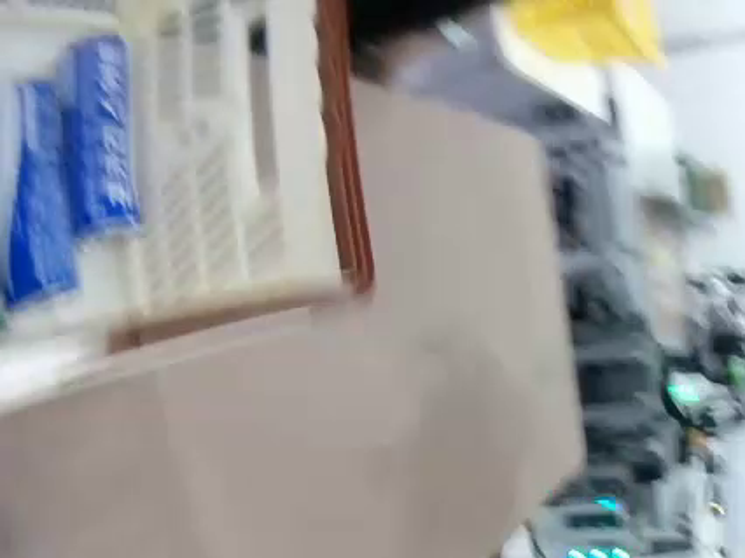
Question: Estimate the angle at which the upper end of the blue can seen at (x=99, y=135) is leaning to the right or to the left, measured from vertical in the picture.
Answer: To the left by 3°

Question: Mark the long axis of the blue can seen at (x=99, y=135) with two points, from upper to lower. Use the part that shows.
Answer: (x=97, y=36) and (x=108, y=235)

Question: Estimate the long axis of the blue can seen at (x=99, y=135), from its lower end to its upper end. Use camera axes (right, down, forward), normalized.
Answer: x=-0.19, y=-0.98, z=0.03

